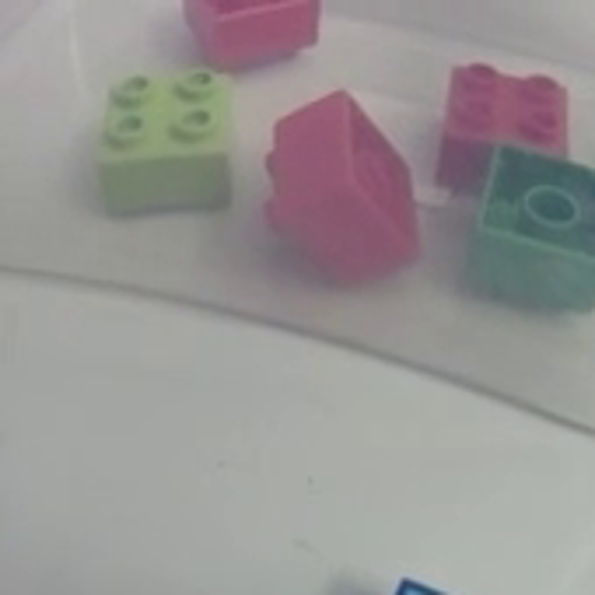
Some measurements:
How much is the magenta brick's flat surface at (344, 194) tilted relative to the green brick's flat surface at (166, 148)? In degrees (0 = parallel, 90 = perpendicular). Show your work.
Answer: Normal (right, down, forward): x=-0.32, y=0.82, z=-0.47
Other normal: x=-0.31, y=0.83, z=-0.47
Result: 1 degree
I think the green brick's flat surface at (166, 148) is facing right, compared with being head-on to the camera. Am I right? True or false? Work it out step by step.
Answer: Normal (right, down, forward): x=-0.31, y=0.83, z=-0.47
Result: false
